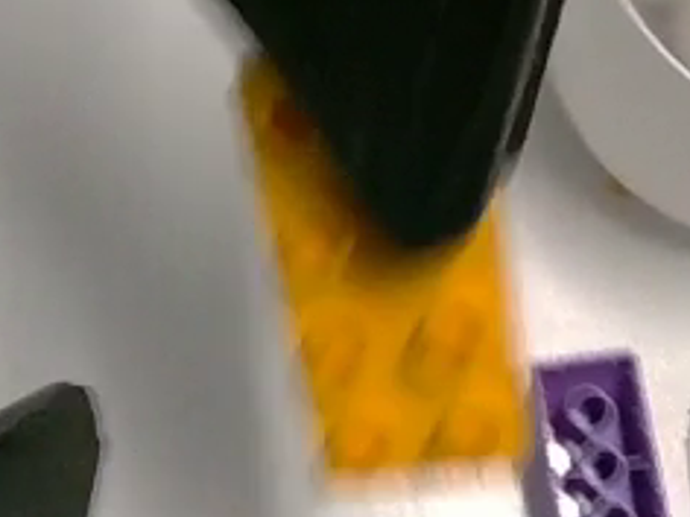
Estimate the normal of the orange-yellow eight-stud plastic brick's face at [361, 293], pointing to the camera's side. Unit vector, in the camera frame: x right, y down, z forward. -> [-0.02, 0.19, -0.98]
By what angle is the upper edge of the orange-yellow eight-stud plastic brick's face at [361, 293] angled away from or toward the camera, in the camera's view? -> toward by 13°
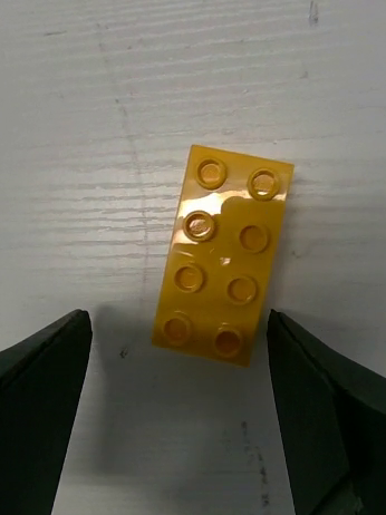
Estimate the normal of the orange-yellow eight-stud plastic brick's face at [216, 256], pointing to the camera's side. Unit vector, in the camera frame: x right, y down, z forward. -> [-0.15, 0.07, -0.99]
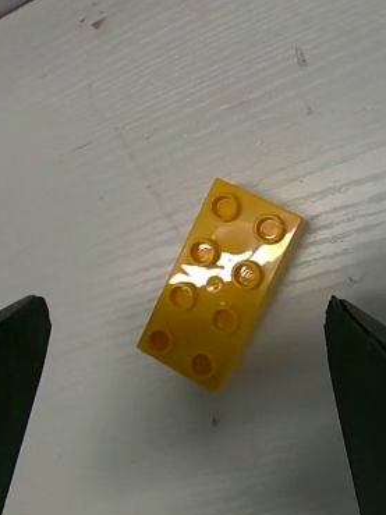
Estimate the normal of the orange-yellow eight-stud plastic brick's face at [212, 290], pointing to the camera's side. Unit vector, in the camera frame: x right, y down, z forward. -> [-0.28, 0.01, -0.96]
